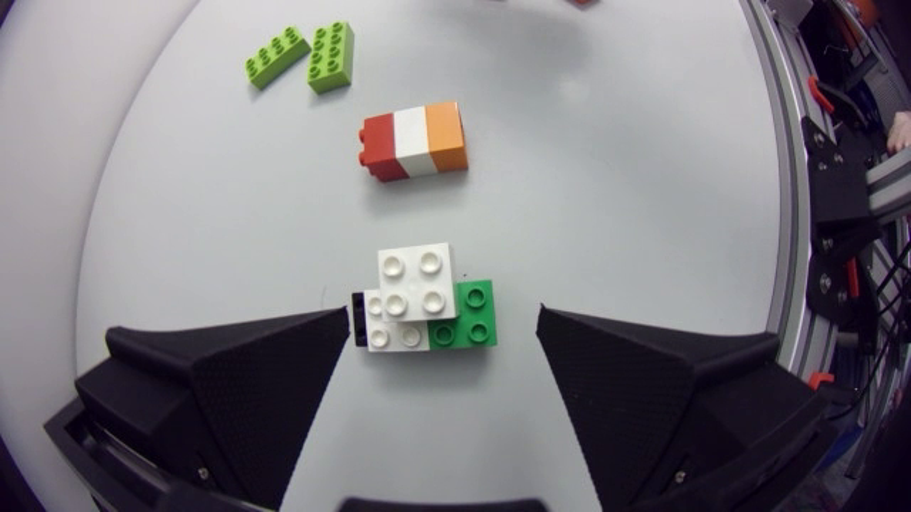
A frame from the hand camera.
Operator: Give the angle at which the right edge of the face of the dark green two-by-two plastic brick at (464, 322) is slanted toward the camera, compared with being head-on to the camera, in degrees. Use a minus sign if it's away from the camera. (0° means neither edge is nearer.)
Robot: 3
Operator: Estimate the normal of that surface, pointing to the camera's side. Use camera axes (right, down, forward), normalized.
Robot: [-0.08, -0.16, -0.98]
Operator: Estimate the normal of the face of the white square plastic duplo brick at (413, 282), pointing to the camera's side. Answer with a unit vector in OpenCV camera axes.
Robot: [-0.11, -0.15, -0.98]
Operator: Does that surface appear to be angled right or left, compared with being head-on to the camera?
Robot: left
